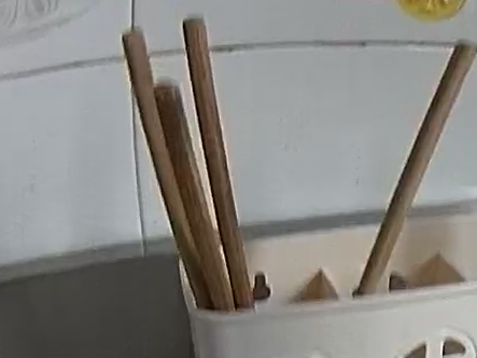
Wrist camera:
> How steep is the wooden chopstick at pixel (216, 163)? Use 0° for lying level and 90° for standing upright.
79 deg
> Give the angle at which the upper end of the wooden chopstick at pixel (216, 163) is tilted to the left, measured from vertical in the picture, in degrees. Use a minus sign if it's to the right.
10
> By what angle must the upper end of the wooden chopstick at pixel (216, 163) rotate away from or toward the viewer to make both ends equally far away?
turn it away from the viewer by 25 deg
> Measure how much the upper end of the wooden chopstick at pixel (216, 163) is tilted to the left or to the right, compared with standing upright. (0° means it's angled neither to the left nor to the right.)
left by 8 deg
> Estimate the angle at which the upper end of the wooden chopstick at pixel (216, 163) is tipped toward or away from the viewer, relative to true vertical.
toward by 8 deg
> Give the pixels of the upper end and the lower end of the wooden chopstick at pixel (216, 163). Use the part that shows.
(193, 17) and (247, 308)
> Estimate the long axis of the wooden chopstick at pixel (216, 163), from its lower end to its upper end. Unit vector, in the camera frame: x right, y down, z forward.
(-0.18, -0.89, -0.43)
